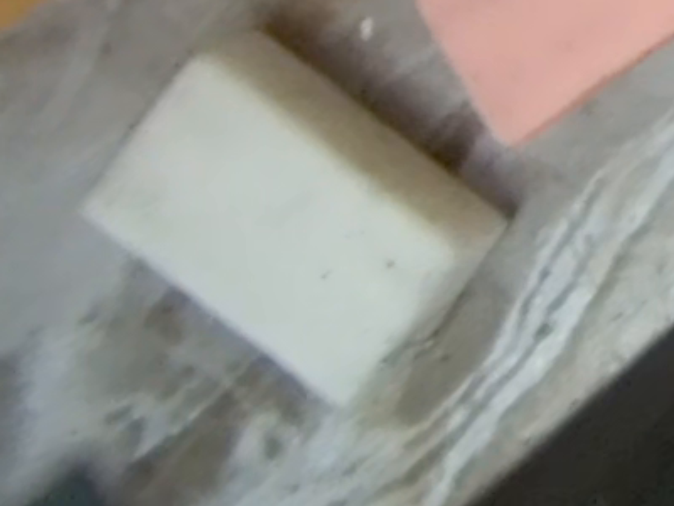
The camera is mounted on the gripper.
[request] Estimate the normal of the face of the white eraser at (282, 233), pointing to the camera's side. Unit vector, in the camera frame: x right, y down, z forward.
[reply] [-0.61, 0.33, -0.72]
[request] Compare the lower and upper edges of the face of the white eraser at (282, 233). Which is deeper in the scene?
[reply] the lower edge
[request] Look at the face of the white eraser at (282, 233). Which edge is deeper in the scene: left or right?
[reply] the left edge
